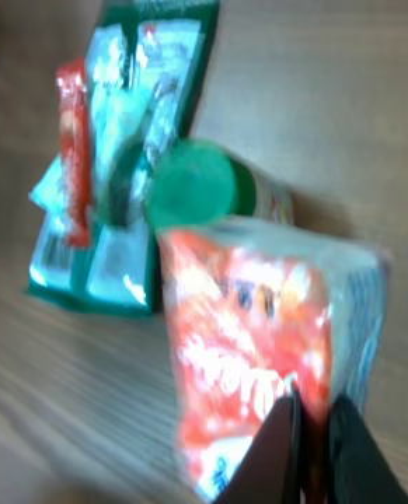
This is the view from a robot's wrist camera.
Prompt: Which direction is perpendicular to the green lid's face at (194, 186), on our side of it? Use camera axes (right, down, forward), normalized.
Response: (-0.59, -0.10, -0.80)

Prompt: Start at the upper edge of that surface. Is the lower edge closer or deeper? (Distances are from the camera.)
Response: Closer

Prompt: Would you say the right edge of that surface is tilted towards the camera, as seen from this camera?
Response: Yes

